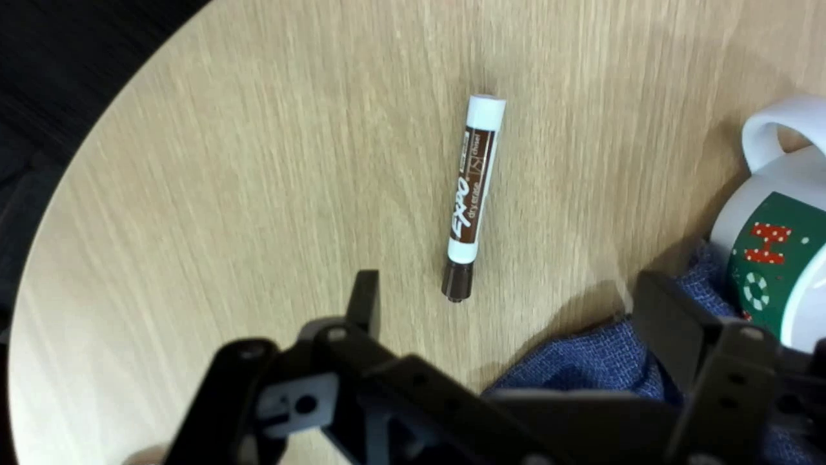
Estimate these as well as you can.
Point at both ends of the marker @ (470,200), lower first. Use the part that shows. (452,301) and (489,95)
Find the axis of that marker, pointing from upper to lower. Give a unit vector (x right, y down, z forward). [-0.12, 0.92, 0.38]
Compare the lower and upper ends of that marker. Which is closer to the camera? upper
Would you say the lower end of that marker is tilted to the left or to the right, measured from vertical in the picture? left
